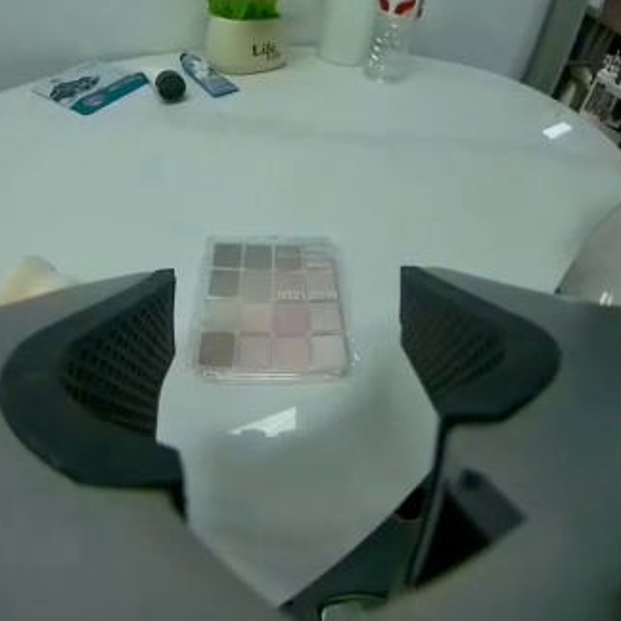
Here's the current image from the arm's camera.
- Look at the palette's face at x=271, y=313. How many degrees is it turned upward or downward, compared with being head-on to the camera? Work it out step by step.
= Normal (right, down, forward): (0.14, -0.36, -0.92)
Result: 20 degrees upward
